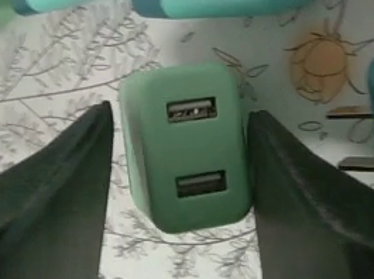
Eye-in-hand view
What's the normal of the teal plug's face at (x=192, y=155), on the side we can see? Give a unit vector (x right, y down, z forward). [0.15, 0.18, -0.97]
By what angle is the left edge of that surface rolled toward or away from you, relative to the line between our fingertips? Toward by 9 degrees.
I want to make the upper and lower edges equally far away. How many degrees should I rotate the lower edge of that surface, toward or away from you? Turn it toward me by 12 degrees.
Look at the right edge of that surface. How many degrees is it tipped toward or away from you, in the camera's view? Away by 9 degrees.
